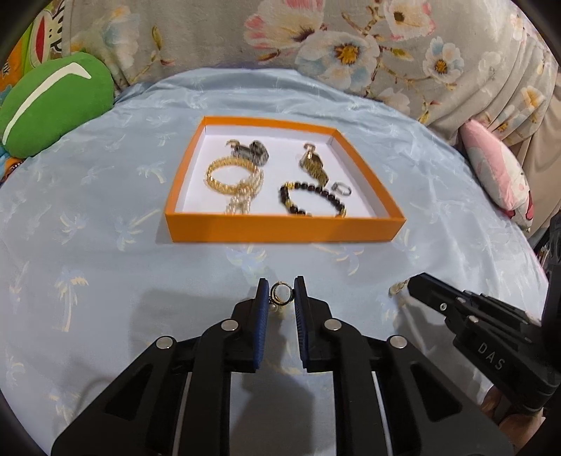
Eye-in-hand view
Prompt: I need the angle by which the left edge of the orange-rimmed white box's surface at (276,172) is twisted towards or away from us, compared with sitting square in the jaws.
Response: 9 degrees towards

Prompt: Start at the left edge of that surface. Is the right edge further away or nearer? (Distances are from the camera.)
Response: further away

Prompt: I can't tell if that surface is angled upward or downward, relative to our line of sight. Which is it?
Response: up

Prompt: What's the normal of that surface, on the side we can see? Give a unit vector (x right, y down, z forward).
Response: [0.18, -0.66, -0.73]

